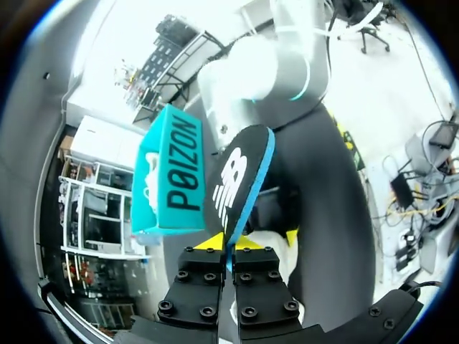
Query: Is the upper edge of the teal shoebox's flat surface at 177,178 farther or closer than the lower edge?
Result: farther
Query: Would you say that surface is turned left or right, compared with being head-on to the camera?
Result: right
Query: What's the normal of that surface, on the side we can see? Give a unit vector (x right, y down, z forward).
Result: (0.74, -0.35, -0.57)
